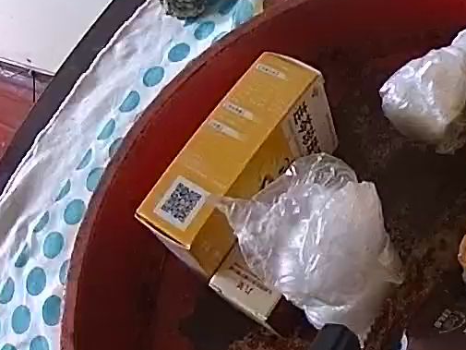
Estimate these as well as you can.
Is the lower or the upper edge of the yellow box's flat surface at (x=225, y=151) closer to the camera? lower
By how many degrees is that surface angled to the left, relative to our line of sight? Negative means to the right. 22
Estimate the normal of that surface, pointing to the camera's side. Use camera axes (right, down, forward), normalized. (-0.31, -0.50, -0.81)
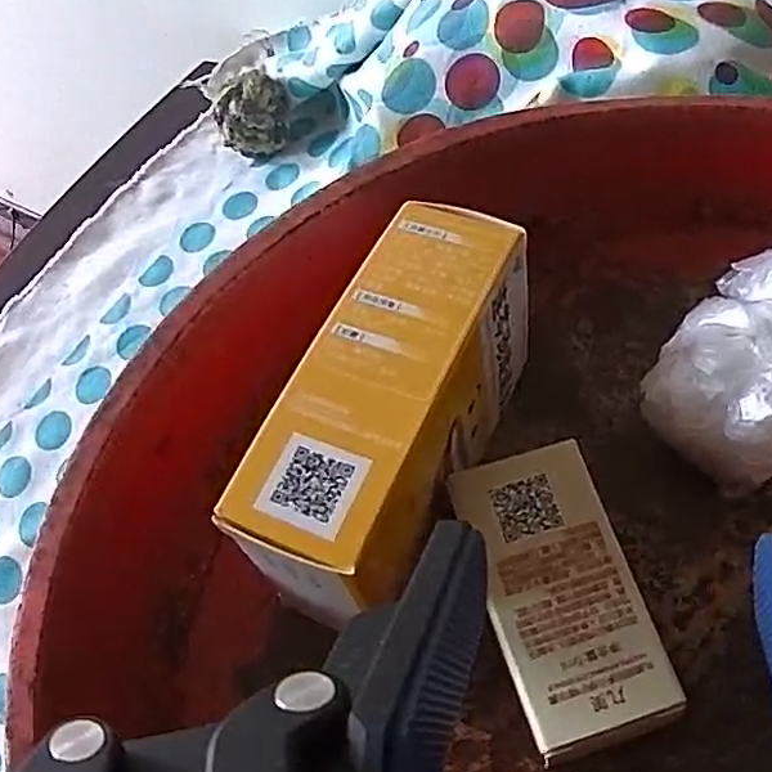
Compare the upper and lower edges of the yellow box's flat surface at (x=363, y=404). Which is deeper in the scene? upper
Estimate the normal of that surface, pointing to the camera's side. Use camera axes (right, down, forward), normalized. (-0.15, -0.54, -0.83)
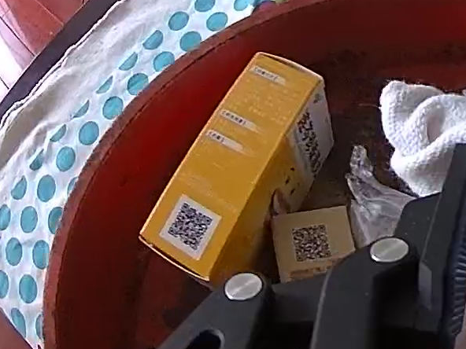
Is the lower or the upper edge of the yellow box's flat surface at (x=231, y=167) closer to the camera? lower
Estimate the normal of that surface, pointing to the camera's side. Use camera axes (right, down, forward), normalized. (-0.27, -0.41, -0.87)
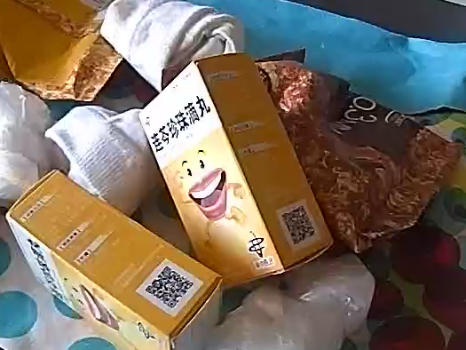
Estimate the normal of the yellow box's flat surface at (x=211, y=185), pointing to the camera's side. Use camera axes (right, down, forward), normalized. (-0.73, 0.24, -0.64)
